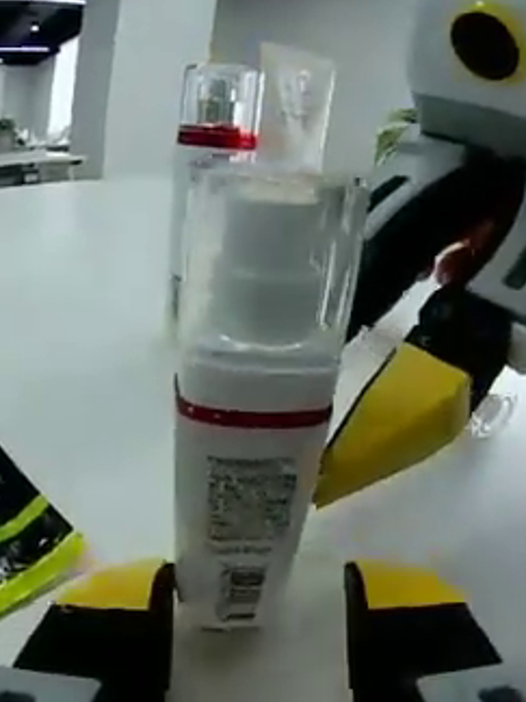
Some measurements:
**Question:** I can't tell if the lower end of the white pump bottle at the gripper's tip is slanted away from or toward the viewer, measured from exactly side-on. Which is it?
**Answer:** Away.

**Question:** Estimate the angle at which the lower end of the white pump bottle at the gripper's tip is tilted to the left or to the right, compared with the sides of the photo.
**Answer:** 5° left.

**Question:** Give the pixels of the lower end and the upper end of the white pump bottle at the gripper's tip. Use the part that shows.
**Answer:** x=233, y=630 and x=273, y=158

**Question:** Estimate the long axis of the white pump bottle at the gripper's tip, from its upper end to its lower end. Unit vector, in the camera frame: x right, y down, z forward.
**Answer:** [-0.08, 0.94, 0.33]

